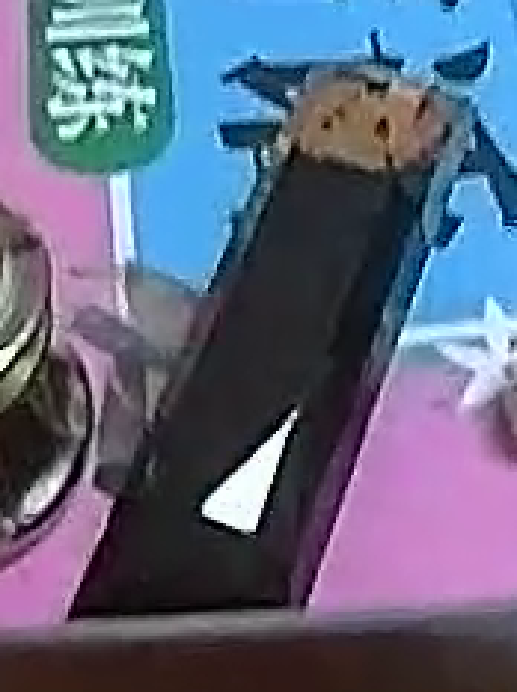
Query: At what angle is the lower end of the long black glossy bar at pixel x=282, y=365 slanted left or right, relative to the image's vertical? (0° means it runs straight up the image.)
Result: left by 21°
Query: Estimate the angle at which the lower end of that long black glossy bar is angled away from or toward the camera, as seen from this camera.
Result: toward by 34°
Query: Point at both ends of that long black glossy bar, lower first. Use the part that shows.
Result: x=170, y=658 and x=398, y=73
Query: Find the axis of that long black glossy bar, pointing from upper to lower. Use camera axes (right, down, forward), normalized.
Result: (-0.31, 0.78, -0.54)
